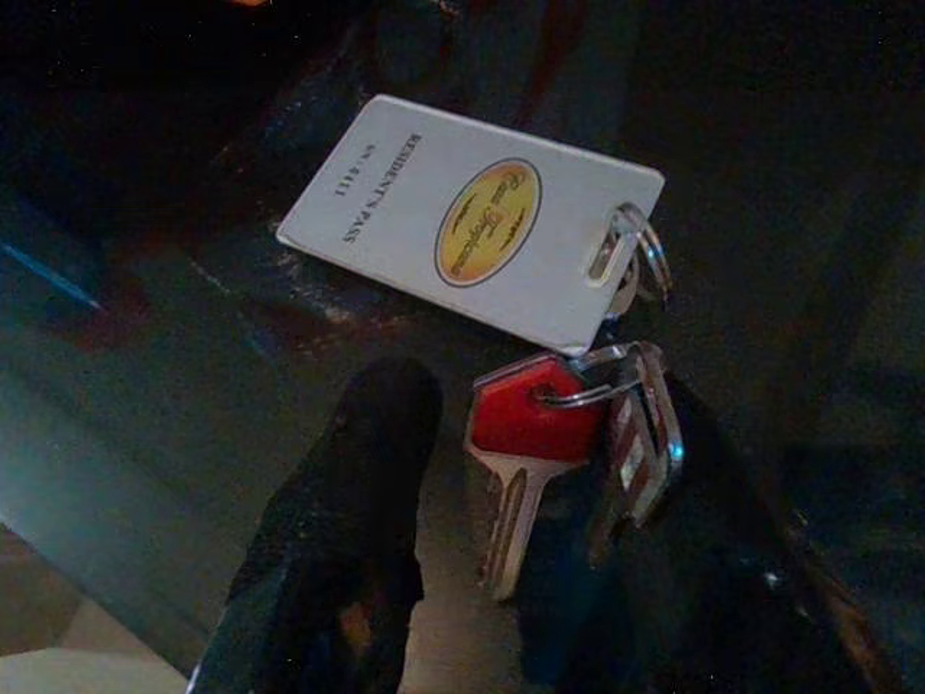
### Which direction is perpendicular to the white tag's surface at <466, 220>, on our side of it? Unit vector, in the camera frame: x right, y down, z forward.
[-0.21, -0.40, -0.89]

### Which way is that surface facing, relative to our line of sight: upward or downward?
Up.

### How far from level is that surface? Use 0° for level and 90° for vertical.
5 degrees.

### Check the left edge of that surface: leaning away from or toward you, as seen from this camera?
Away.

